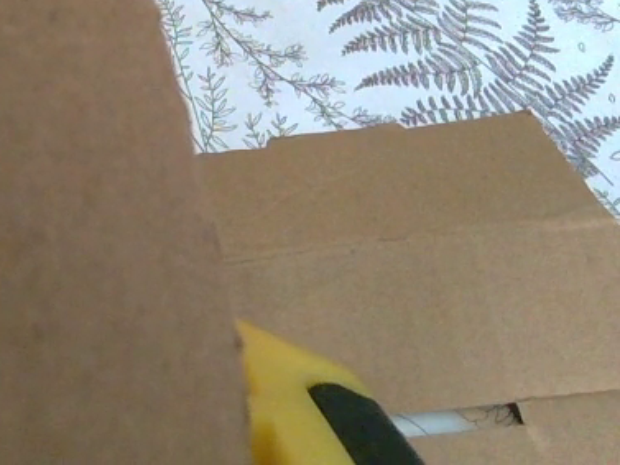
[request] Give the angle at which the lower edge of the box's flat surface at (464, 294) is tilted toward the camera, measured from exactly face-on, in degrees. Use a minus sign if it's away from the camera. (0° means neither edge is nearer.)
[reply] 8
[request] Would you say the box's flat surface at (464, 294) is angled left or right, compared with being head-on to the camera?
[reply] Right.
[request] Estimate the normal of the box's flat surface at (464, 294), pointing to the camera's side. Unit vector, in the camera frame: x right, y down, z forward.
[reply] [0.15, -0.20, -0.97]
